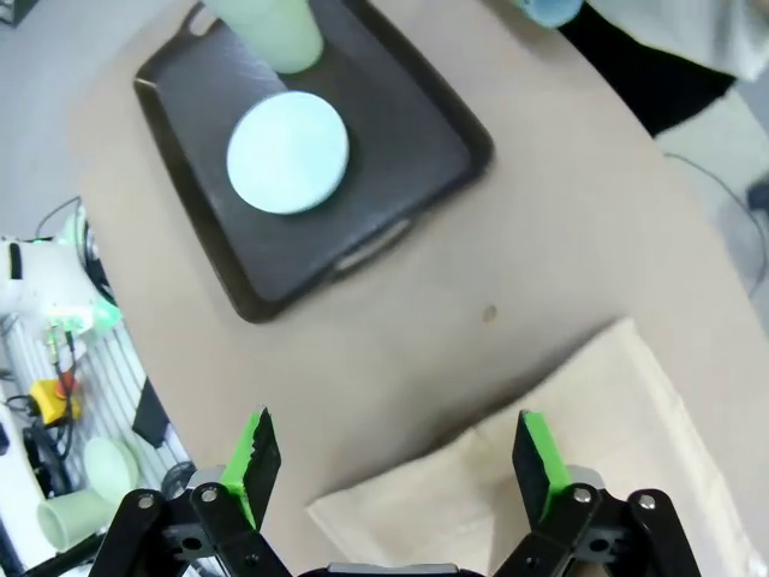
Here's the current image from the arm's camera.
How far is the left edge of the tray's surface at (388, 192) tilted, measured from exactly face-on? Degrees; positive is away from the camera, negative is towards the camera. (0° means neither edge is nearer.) 11
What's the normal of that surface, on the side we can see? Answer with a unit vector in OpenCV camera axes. [-0.19, -0.06, -0.98]
